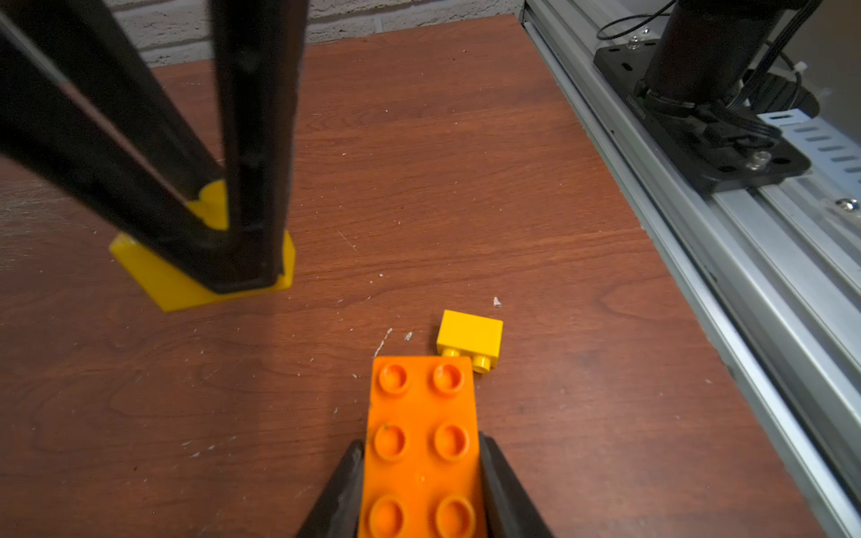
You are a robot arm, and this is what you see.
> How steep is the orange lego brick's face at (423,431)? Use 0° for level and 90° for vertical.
2 degrees
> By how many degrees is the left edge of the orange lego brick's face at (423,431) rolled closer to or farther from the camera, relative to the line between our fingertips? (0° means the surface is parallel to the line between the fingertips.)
Farther from the camera by 4 degrees
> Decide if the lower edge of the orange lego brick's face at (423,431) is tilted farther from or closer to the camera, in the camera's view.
Closer to the camera
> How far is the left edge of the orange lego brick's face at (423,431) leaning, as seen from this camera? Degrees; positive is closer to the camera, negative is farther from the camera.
-4
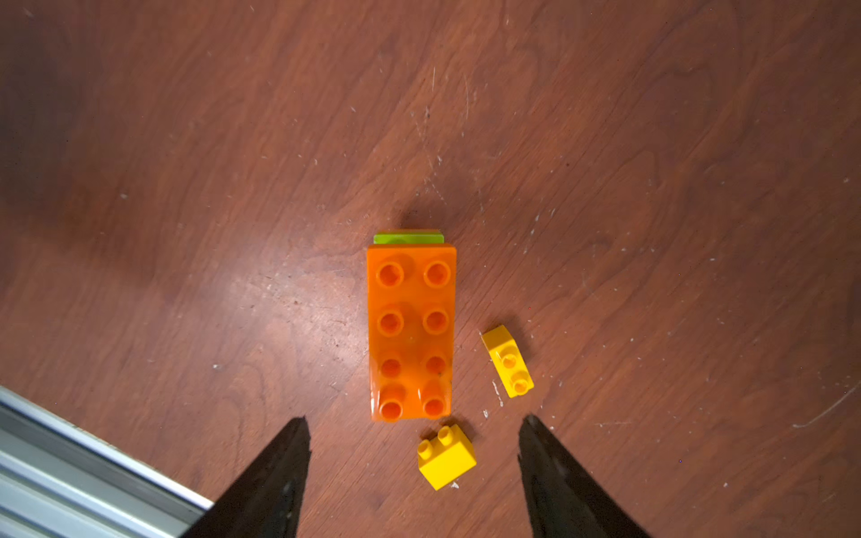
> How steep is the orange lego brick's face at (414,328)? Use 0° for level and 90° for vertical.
4 degrees
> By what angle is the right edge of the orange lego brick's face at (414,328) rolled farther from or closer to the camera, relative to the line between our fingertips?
Farther from the camera by 1 degree
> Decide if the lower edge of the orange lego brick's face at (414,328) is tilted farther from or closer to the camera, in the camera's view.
Farther from the camera
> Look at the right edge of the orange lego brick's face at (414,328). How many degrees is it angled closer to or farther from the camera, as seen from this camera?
0 degrees
